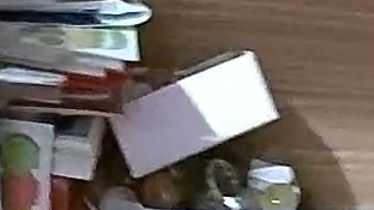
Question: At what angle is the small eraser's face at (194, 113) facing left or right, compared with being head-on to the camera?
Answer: 3° right.

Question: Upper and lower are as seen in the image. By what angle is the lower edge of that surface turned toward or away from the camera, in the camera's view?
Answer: 7° away.

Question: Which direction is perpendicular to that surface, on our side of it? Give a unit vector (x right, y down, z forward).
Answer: (0.04, 0.11, -0.99)

